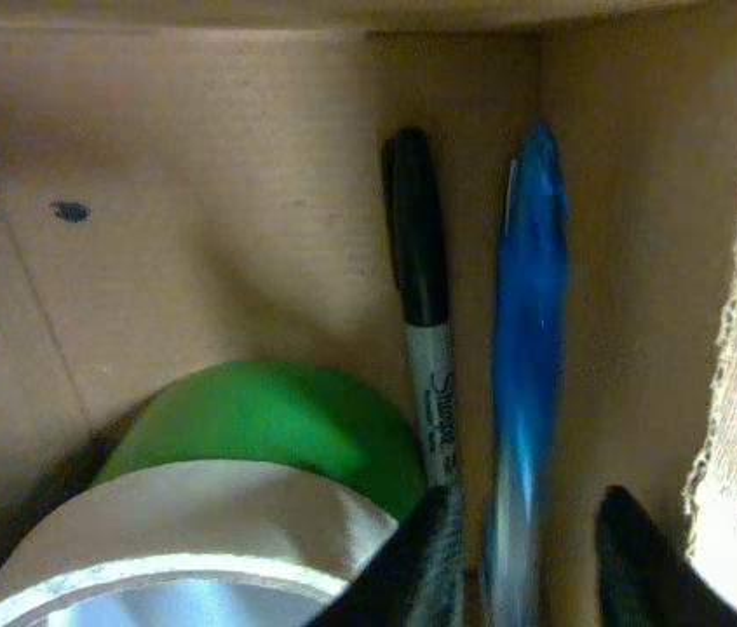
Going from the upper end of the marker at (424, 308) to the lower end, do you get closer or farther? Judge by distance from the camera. Farther
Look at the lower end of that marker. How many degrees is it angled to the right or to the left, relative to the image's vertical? To the right by 7 degrees
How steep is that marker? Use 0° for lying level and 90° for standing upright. 2 degrees
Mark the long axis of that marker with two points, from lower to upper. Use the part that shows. (445, 484) and (404, 128)
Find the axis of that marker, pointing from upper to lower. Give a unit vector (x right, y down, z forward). x=0.14, y=0.91, z=0.38
